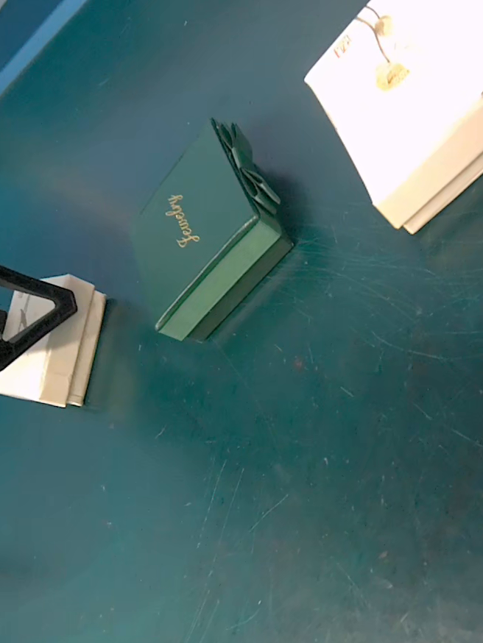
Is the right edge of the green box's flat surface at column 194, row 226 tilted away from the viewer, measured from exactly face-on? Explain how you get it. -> Normal (right, down, forward): x=-0.67, y=-0.34, z=-0.66
Result: No.
